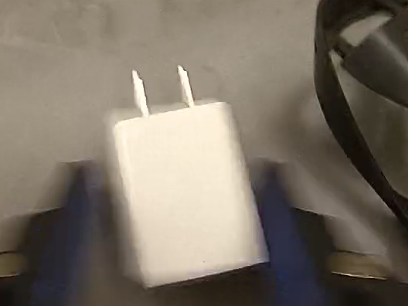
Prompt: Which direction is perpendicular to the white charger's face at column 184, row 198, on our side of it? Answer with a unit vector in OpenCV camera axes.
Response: (0.01, -0.29, -0.96)

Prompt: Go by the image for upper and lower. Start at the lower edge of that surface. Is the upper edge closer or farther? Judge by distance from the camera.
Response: Farther.

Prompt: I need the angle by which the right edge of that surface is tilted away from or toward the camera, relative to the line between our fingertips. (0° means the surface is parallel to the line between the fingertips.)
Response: 4 degrees toward the camera.

